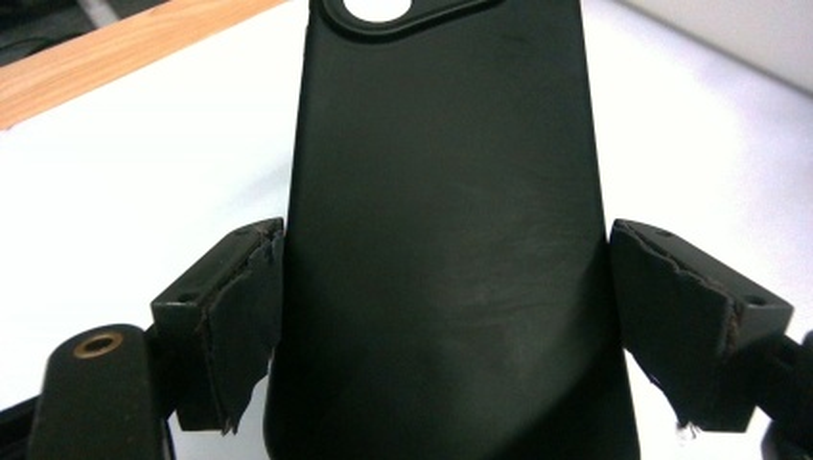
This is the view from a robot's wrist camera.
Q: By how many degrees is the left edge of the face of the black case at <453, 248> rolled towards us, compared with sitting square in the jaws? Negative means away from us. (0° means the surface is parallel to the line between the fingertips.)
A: -3
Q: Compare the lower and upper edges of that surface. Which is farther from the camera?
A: the upper edge
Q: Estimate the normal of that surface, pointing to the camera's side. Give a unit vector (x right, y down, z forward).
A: (-0.05, -0.28, -0.96)
